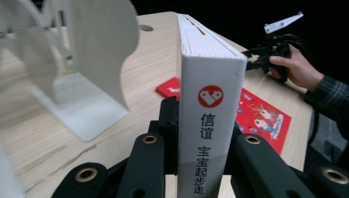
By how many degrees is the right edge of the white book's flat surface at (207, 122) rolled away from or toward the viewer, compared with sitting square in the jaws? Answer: Toward the viewer by 1 deg
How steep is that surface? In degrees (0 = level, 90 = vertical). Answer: 75 deg
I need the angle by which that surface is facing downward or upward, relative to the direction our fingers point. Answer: Downward by 9 deg
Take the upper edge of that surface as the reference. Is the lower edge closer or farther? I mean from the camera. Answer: Farther
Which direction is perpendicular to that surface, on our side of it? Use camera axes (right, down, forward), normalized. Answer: x=-0.03, y=0.45, z=-0.89
